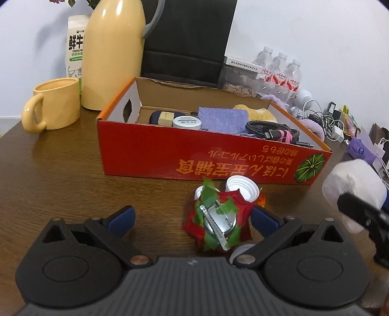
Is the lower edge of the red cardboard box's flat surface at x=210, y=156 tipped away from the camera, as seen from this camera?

yes

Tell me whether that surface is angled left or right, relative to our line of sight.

right

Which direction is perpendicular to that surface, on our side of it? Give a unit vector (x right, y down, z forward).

(0.13, 0.62, -0.77)

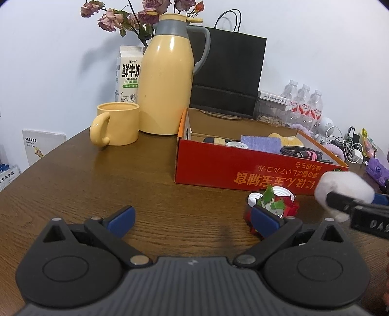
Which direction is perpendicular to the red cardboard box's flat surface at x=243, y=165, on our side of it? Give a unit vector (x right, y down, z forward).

(-0.01, 0.48, -0.87)

